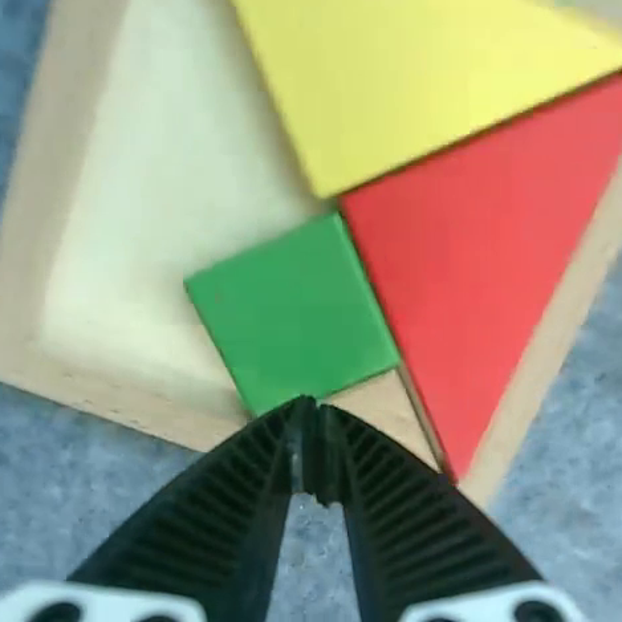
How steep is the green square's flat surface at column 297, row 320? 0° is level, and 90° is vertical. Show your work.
Normal (right, down, forward): x=-0.09, y=0.25, z=-0.96
Up: x=-0.12, y=0.24, z=-0.96
Result: 2 degrees
